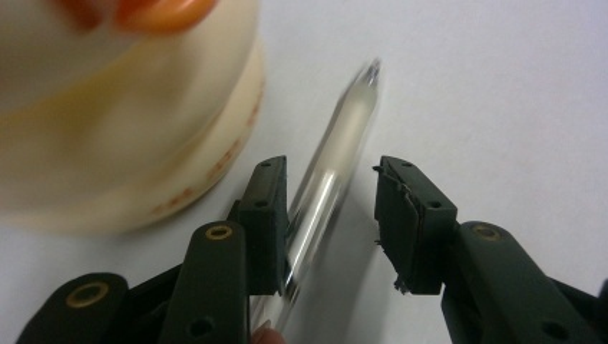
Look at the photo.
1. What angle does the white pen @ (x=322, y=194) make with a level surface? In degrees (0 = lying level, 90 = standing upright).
1°.
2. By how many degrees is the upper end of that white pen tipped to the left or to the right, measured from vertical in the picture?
20° right.
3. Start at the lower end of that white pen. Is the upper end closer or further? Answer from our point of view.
Further.
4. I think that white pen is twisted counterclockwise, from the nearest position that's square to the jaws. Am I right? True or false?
False.
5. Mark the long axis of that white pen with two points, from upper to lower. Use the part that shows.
(x=371, y=58) and (x=270, y=336)
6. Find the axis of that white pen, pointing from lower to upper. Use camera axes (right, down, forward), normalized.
(0.35, -0.89, 0.29)
